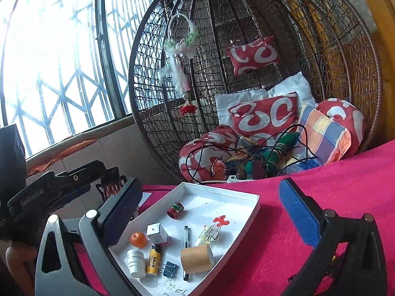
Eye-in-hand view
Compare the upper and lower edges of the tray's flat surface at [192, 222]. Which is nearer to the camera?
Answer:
lower
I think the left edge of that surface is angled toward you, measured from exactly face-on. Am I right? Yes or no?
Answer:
no
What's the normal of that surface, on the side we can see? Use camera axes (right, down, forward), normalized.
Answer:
[-0.31, -0.89, -0.33]
